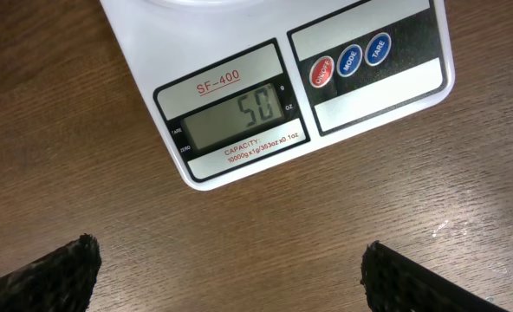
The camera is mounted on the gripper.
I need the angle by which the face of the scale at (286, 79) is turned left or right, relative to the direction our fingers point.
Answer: 1° left.
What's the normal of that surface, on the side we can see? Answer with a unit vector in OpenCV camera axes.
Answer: x=0.06, y=0.27, z=-0.96
